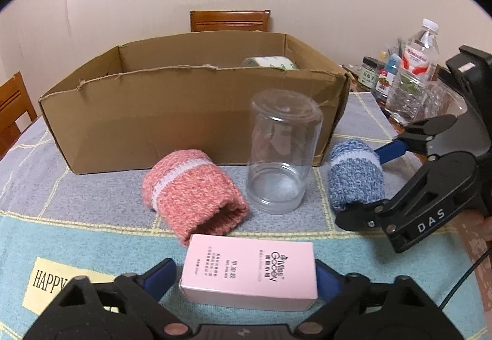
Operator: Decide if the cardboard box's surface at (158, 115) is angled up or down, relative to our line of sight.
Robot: Down
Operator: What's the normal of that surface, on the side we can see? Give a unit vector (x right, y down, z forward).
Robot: x=0.04, y=0.70, z=-0.71
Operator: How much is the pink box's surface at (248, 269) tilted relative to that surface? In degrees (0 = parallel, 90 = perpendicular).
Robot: 88 degrees
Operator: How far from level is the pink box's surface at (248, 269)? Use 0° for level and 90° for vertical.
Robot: 2 degrees
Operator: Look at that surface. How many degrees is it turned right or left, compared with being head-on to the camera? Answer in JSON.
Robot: {"direction": "right", "degrees": 1}
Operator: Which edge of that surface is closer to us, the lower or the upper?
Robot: Lower
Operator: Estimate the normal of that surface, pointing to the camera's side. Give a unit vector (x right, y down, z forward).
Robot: x=0.01, y=-0.73, z=-0.69
